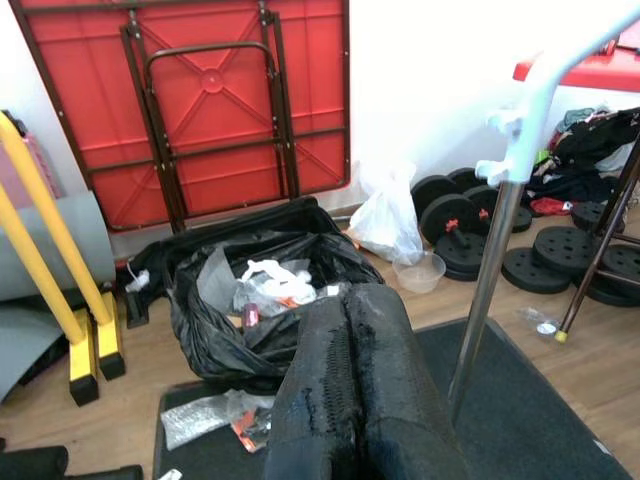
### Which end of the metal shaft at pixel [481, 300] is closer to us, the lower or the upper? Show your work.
Ends: lower [450, 421]; upper [511, 183]
Axis, upper to lower (right, down, forward): (0.00, 0.86, 0.51)
Result: Upper.

